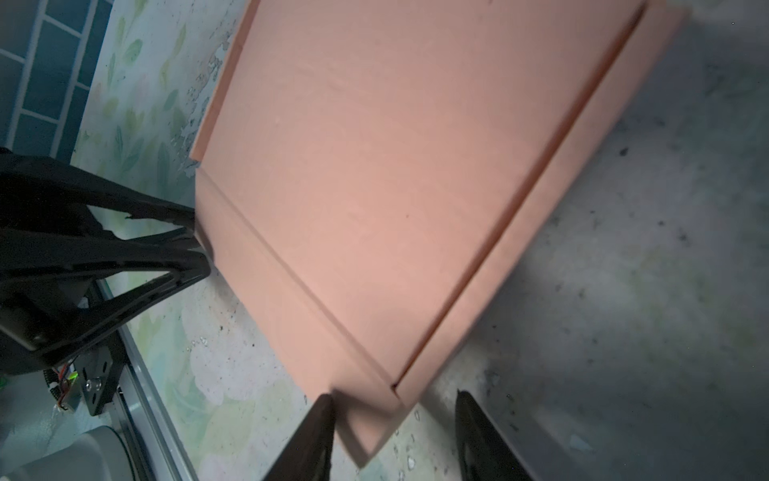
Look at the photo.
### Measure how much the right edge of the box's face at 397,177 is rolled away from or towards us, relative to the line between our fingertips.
towards by 31 degrees

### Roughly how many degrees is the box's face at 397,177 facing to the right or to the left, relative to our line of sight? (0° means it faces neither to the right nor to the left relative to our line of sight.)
left by 30 degrees

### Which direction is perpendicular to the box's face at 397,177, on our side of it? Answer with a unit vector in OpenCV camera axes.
(-0.53, -0.07, -0.85)

